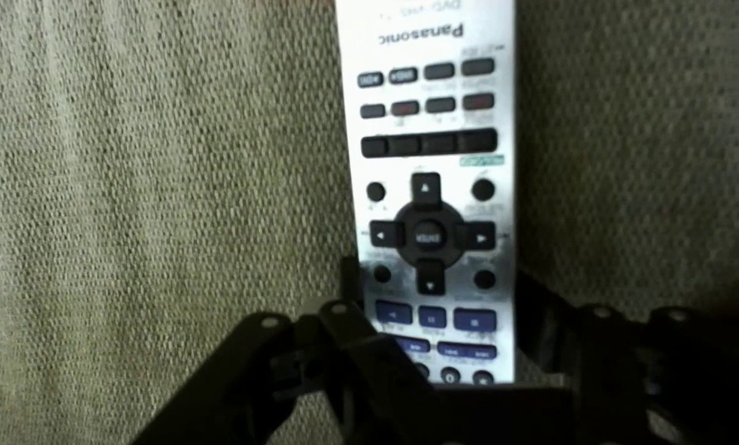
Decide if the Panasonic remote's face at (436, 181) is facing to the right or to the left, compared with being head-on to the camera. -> Left.
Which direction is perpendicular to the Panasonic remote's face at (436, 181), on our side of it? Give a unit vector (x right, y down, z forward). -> (-0.31, 0.21, -0.93)
